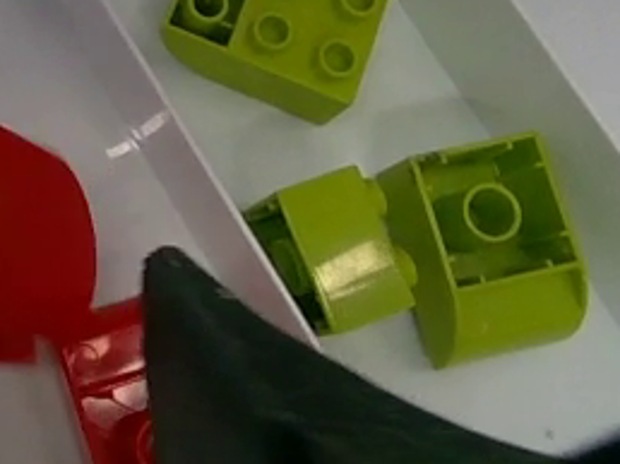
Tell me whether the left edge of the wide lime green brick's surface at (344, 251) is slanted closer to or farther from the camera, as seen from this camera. closer
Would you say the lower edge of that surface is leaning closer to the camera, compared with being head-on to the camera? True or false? true
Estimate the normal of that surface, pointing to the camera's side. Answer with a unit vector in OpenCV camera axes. x=0.34, y=-0.19, z=-0.92
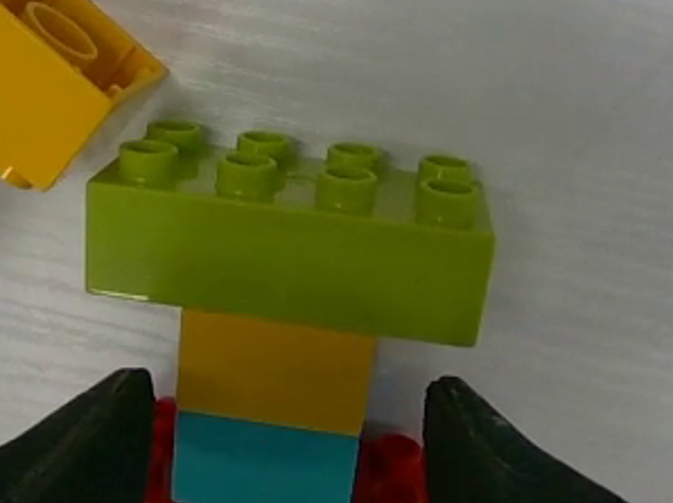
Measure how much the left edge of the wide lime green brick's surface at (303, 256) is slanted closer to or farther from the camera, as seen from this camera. 7 degrees farther
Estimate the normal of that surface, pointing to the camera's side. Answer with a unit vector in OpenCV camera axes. x=-0.08, y=0.28, z=-0.96
